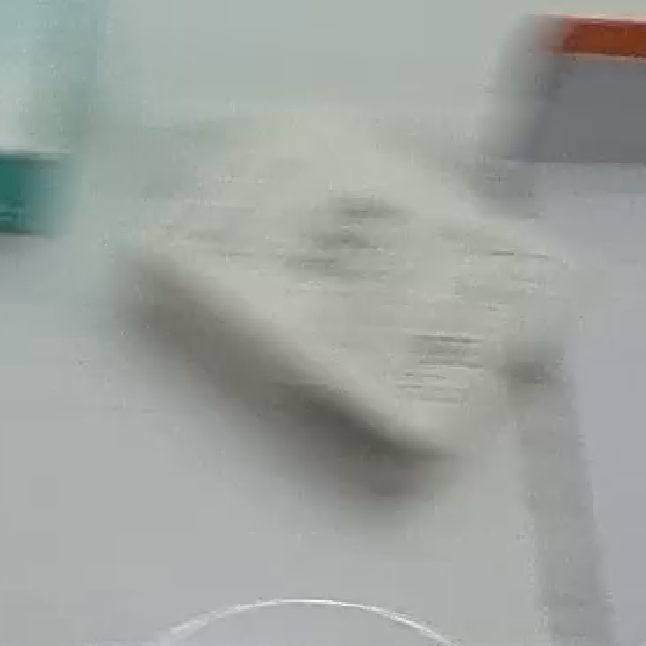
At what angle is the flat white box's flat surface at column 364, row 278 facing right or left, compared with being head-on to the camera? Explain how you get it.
Normal (right, down, forward): x=0.12, y=-0.49, z=-0.86
Result: Right by 10°
